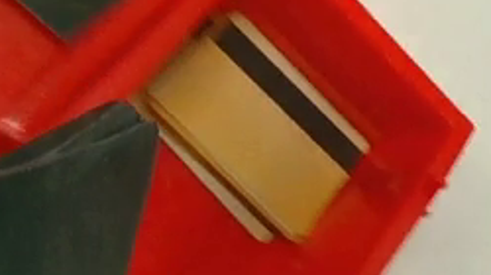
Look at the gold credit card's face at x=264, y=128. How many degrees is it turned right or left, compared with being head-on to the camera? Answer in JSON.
{"direction": "right", "degrees": 20}
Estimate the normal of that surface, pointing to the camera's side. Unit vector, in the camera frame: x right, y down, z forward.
(0.32, -0.08, -0.94)
